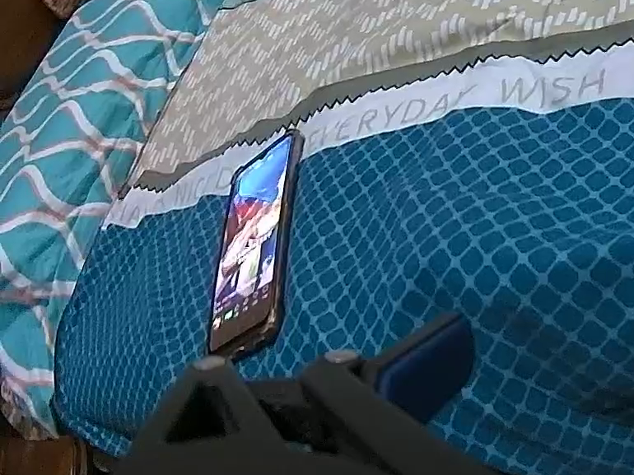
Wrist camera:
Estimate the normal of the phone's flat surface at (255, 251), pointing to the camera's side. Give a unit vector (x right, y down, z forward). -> (-0.71, -0.48, -0.52)
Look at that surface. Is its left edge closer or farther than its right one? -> Farther
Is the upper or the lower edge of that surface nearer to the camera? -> Lower
